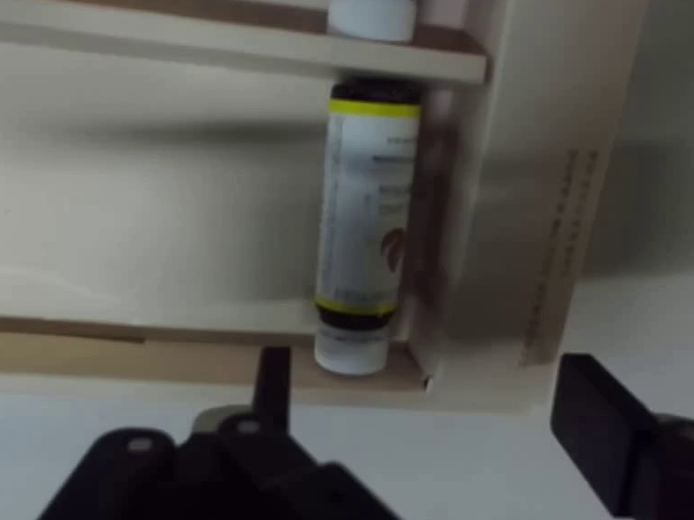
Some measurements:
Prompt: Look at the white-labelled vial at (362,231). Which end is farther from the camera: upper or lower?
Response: the lower end

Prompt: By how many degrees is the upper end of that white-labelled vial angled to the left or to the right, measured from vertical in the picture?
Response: to the right by 6°

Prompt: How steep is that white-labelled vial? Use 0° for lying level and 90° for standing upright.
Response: 2°

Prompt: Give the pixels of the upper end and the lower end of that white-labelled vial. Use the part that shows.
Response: (377,78) and (348,375)

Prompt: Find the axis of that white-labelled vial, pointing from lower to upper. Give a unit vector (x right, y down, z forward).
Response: x=0.08, y=-0.96, z=-0.28

